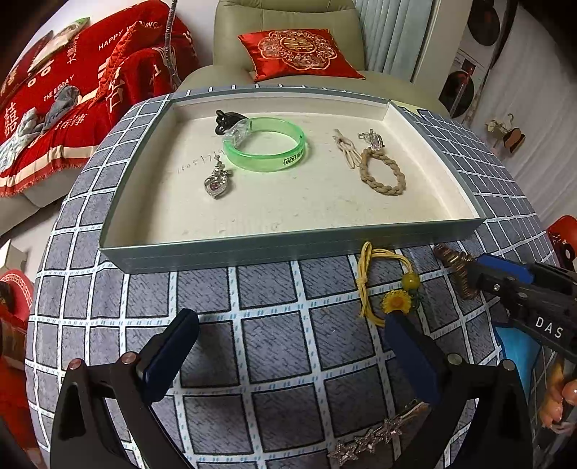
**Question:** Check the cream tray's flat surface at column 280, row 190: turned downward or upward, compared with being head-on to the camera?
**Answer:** up

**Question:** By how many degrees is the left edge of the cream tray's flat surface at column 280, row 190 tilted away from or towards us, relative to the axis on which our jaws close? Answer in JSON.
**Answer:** {"direction": "towards", "degrees": 4}

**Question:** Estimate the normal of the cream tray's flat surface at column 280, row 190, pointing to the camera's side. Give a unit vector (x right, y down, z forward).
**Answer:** [0.08, -0.55, -0.83]

